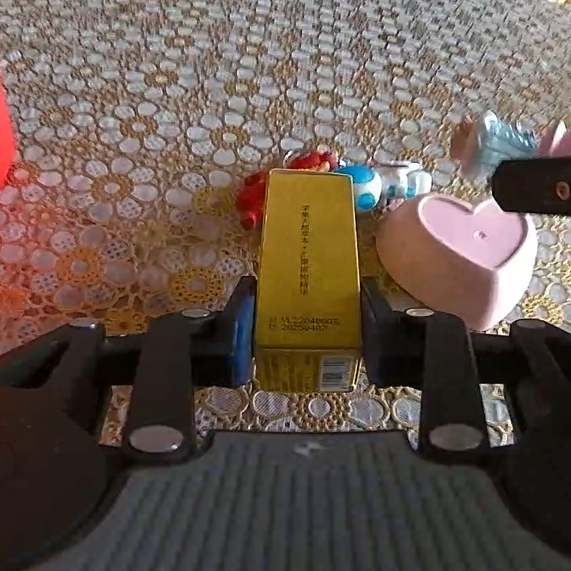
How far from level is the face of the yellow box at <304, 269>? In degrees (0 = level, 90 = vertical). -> 5°
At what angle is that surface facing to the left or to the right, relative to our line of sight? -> 3° right
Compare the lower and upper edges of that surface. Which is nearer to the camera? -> lower
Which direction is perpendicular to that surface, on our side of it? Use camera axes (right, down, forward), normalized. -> (0.01, -0.57, -0.82)
